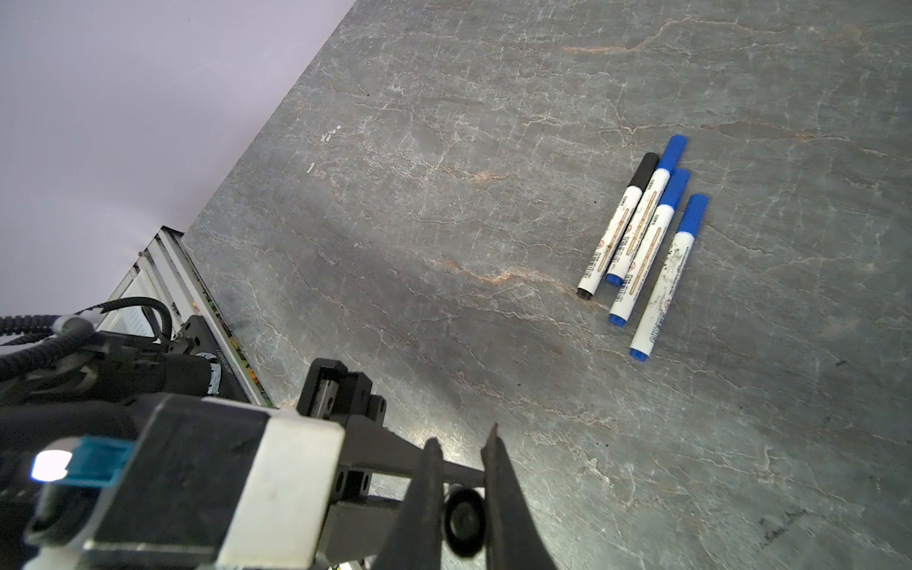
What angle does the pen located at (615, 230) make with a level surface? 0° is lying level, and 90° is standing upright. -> 1°
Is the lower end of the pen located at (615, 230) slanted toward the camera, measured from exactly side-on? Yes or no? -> yes
